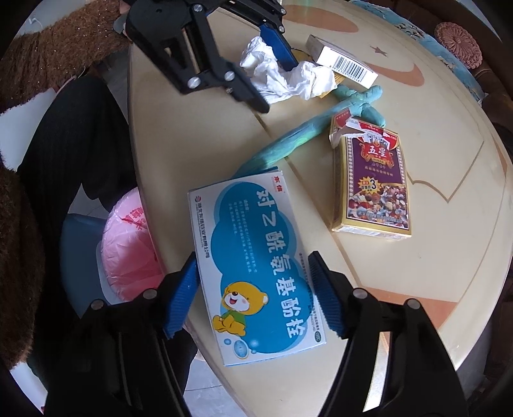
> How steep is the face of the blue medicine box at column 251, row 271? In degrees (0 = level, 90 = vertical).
1 degree
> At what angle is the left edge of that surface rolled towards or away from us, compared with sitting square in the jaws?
away from us by 2 degrees
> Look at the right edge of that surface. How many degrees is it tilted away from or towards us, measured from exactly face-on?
towards us by 3 degrees
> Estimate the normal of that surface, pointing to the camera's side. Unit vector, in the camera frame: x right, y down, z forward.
[-0.03, -0.30, -0.95]
